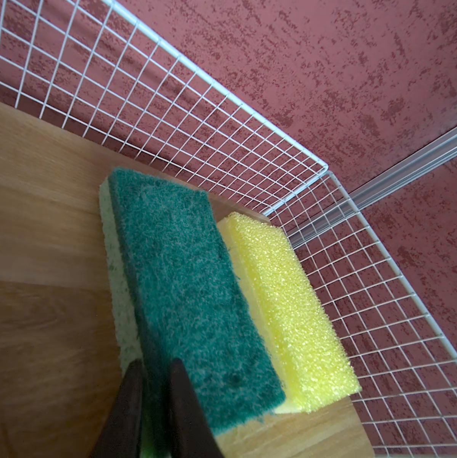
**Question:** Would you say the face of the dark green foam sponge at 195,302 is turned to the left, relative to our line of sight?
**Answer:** no

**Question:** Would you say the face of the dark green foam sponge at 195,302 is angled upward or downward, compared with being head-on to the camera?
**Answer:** upward

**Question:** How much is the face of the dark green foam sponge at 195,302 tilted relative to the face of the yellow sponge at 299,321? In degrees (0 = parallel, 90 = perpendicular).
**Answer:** 3 degrees

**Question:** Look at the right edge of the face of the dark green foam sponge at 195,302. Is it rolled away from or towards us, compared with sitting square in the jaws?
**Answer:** away from us

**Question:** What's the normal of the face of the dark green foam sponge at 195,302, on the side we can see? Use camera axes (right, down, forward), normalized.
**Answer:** (0.68, -0.51, -0.52)

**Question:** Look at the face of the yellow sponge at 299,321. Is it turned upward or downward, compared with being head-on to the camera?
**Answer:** upward

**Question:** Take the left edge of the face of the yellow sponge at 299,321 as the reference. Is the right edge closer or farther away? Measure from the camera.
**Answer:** farther away

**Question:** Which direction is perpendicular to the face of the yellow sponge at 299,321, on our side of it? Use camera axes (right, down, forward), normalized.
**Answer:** (0.71, -0.52, -0.48)

